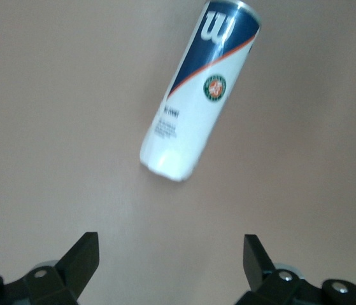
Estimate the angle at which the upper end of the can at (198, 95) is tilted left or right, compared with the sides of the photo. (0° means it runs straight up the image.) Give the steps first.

Ends: upper (241, 1); lower (161, 175)
Result: 25 degrees right

